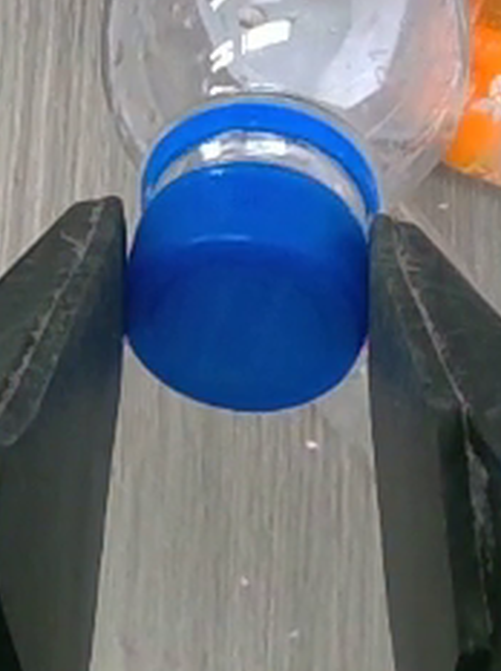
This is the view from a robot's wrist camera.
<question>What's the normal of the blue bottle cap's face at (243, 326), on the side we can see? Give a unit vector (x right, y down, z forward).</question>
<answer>[0.00, 0.64, -0.77]</answer>
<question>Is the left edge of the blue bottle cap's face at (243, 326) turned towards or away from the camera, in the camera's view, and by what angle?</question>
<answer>1 deg away from the camera</answer>
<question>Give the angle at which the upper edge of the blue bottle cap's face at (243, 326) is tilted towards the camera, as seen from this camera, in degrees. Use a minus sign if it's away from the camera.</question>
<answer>39</answer>
